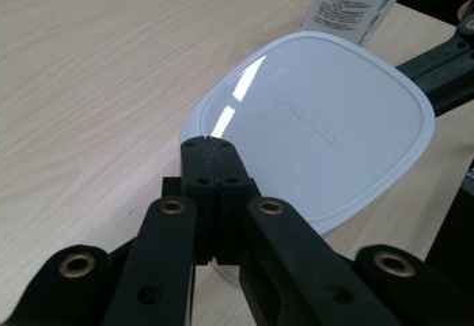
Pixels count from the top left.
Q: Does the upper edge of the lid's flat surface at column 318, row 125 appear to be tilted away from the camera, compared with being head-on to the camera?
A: Yep.
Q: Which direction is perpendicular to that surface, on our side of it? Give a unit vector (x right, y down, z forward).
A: (-0.06, -0.34, -0.94)
